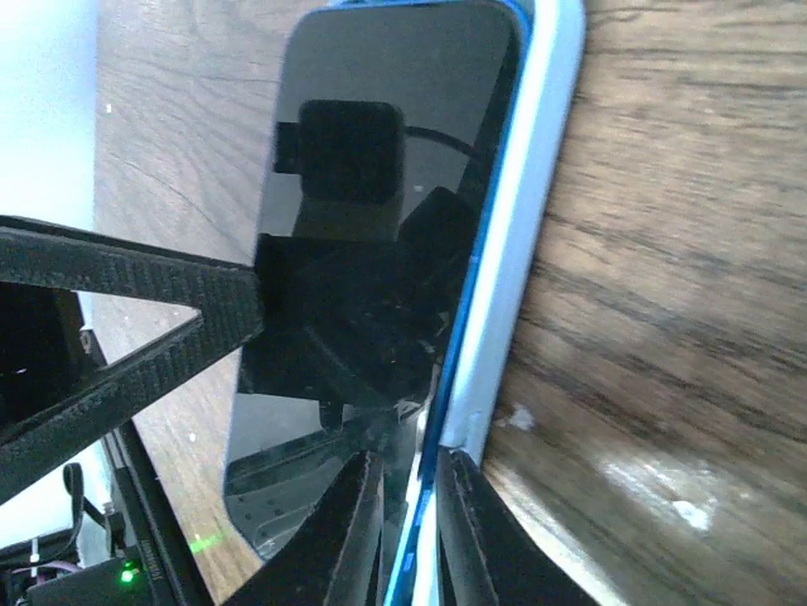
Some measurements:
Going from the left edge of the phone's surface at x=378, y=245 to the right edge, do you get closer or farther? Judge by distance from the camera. Closer
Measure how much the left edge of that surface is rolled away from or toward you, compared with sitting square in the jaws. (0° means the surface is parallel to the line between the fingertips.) Away by 40 degrees
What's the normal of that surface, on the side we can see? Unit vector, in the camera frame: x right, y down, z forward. (-0.65, 0.03, -0.76)
